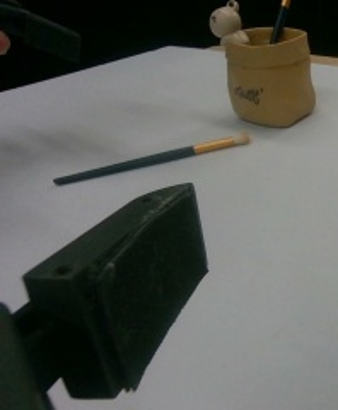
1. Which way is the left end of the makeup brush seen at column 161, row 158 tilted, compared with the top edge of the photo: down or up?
down
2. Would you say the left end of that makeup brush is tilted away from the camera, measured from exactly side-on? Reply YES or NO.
YES
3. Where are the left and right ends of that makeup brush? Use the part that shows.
column 54, row 182 and column 248, row 137
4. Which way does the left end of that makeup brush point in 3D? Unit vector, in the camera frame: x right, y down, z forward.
[-0.94, 0.28, 0.19]
